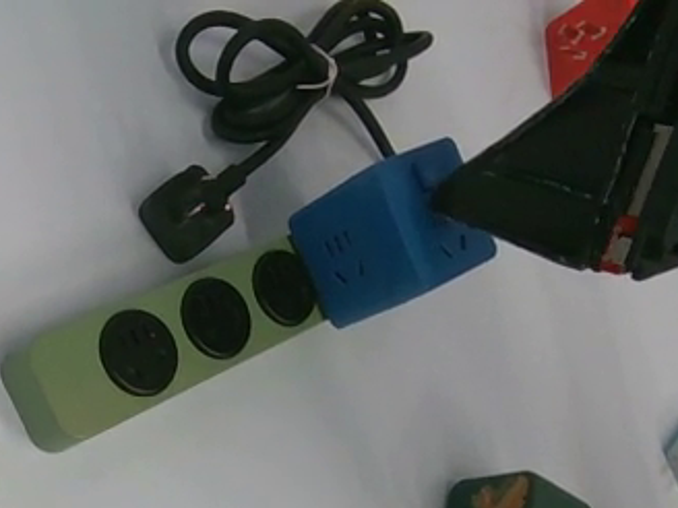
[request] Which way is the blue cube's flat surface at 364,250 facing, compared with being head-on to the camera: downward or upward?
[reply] Down.
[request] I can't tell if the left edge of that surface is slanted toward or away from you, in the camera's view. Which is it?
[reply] Away.
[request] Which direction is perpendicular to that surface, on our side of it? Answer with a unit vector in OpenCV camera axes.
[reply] x=-0.62, y=0.23, z=-0.75
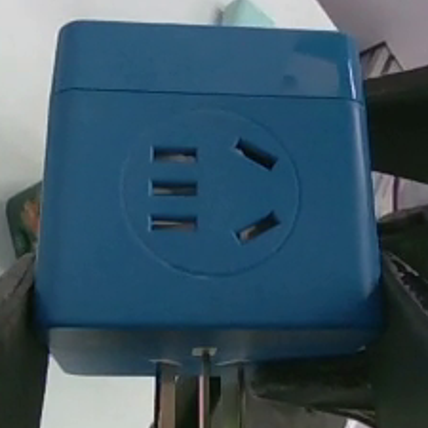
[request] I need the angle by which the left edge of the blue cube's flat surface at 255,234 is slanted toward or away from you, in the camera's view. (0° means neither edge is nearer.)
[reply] 6° toward.
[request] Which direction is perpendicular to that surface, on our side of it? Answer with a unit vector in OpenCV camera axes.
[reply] x=0.05, y=-0.35, z=-0.93
